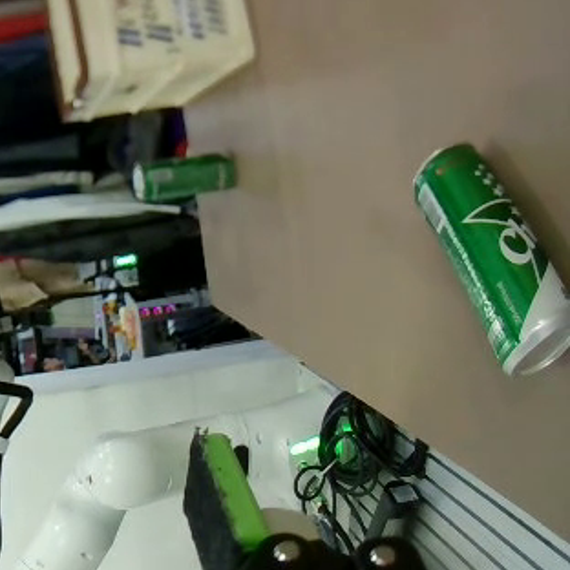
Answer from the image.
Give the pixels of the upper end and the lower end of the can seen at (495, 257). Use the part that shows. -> (432, 156) and (550, 362)
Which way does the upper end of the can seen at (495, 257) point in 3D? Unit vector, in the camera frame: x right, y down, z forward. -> [-0.31, -0.78, 0.54]
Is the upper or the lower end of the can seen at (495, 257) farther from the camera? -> Upper
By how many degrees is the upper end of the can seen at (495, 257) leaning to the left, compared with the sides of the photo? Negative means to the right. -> 30
